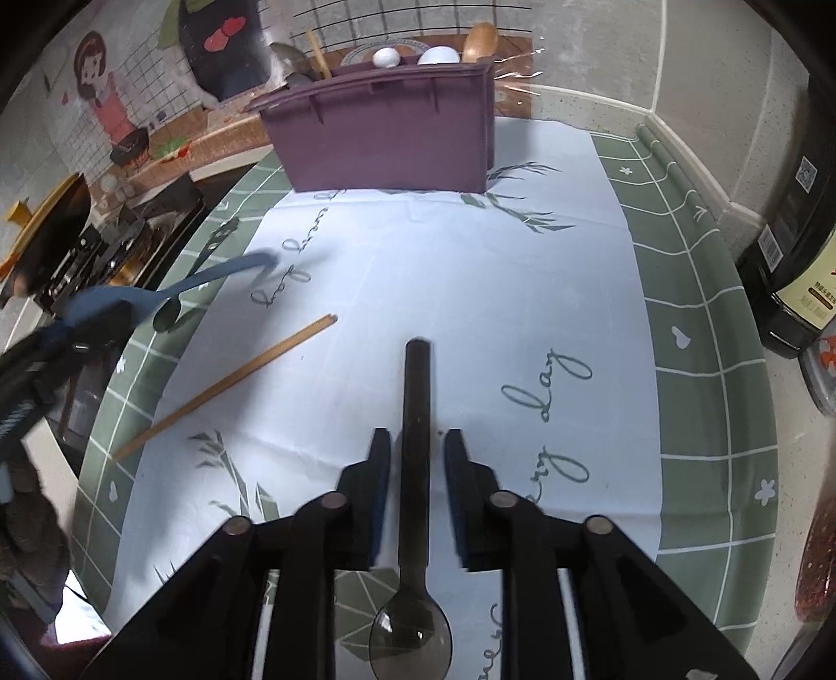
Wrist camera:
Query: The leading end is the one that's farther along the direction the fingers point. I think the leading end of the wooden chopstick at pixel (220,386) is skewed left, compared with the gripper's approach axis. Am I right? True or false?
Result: false
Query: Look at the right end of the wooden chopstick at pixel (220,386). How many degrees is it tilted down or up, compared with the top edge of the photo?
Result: 33 degrees up
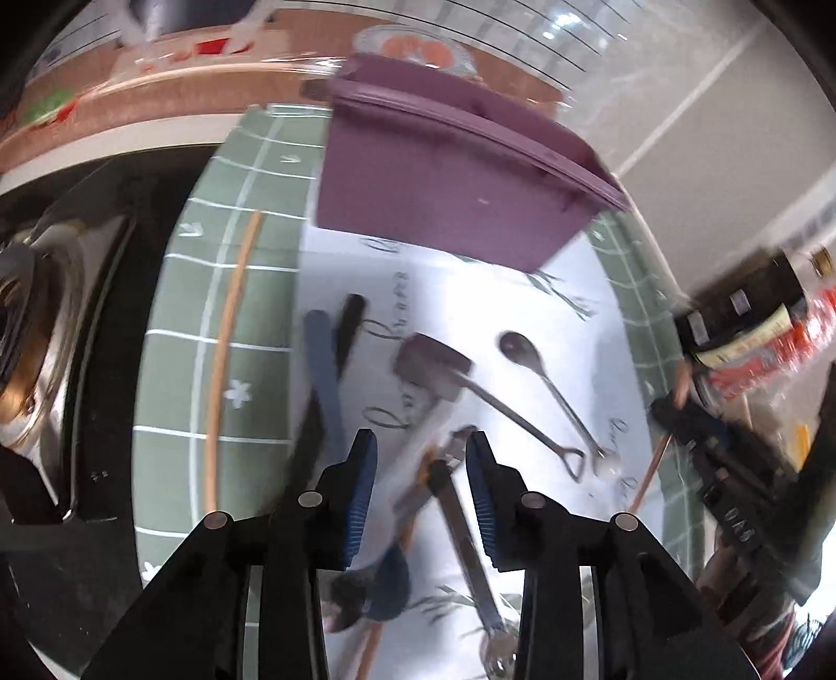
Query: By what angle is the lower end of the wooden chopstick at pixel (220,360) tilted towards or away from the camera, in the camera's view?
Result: 23 degrees towards
